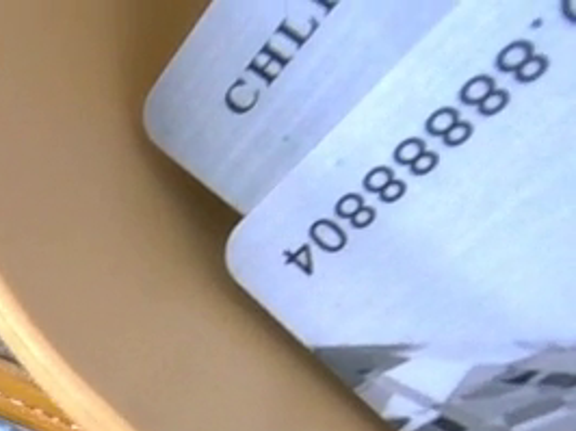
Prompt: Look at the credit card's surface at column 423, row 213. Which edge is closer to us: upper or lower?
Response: Upper

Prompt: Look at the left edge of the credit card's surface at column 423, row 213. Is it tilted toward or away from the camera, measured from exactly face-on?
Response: Away

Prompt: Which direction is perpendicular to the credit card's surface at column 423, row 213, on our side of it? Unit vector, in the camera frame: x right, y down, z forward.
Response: x=-0.34, y=0.16, z=-0.93

